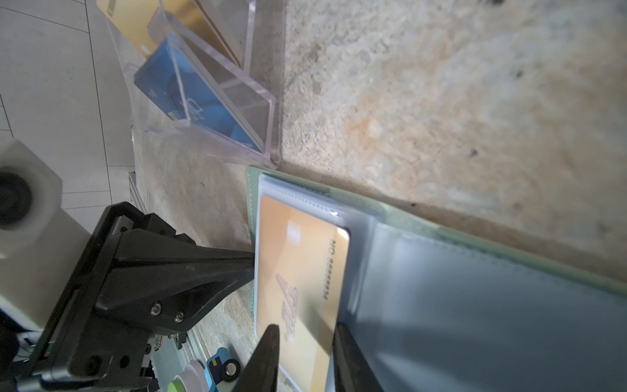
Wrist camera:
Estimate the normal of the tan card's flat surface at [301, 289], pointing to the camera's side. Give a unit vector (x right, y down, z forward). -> (-0.67, 0.08, -0.74)
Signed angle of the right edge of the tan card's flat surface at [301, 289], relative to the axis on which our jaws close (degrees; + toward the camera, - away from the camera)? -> 45
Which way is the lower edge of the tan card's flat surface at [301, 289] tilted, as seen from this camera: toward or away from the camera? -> Away from the camera.
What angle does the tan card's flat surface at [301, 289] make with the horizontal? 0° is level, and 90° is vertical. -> 2°.
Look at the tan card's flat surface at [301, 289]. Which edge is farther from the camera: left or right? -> The left edge.
